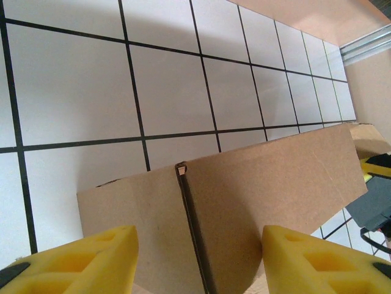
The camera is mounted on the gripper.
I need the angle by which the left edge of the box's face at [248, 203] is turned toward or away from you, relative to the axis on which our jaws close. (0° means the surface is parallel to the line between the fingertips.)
toward me by 39°
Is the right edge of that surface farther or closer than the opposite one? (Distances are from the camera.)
farther
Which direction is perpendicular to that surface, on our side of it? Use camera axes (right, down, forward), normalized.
[0.63, -0.23, -0.74]
